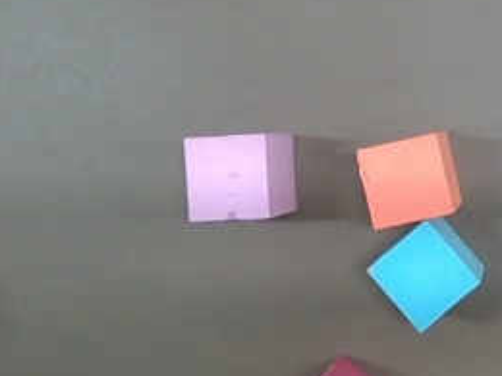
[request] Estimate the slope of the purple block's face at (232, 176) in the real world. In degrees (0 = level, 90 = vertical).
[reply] 1 deg
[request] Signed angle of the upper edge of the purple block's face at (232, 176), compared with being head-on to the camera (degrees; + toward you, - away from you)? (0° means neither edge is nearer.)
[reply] 5
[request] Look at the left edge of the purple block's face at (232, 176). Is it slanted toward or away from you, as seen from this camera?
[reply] away
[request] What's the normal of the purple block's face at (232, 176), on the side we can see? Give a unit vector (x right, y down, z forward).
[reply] [-0.37, 0.09, -0.93]
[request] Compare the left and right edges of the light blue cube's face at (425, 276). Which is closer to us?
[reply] right
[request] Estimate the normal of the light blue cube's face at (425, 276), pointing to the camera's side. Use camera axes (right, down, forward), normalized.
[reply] [-0.38, 0.09, -0.92]
